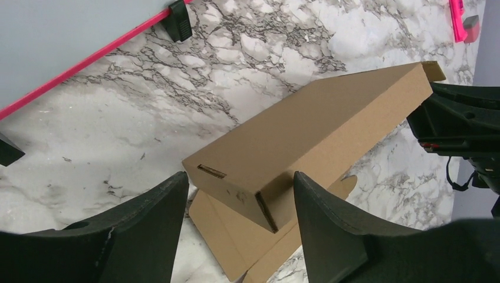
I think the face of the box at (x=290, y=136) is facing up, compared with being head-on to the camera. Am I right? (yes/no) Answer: yes
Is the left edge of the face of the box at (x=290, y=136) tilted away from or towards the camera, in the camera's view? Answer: away
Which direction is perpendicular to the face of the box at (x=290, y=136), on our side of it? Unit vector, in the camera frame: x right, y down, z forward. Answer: [-0.40, -0.86, -0.33]
